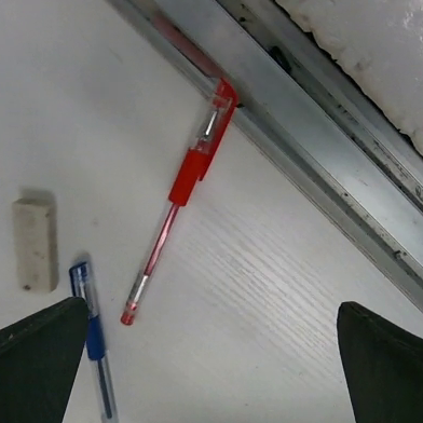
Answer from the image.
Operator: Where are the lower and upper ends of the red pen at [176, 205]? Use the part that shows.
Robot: [122, 323] and [233, 84]
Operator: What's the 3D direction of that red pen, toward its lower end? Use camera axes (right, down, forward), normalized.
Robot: x=-0.43, y=0.84, z=0.32
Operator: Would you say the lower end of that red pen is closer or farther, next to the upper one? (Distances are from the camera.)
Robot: Farther
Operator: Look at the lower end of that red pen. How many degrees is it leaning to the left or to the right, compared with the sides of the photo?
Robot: 25 degrees to the left
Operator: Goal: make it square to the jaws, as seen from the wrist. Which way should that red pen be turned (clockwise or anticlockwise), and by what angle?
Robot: Turn it 28 degrees anticlockwise
